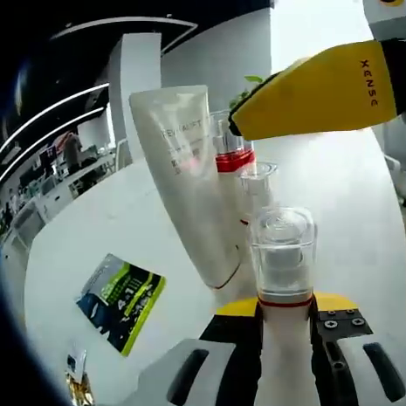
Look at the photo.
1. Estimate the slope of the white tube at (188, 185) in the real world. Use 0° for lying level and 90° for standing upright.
85 degrees
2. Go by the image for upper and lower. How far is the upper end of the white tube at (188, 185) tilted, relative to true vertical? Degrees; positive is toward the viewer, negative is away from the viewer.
-5
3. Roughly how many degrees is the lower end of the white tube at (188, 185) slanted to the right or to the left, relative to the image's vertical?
right by 16 degrees
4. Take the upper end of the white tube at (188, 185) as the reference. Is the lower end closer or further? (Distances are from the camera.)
further
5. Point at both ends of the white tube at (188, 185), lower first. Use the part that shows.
(226, 284) and (169, 81)
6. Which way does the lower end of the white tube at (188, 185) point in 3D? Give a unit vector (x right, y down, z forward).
(0.28, 0.88, 0.38)
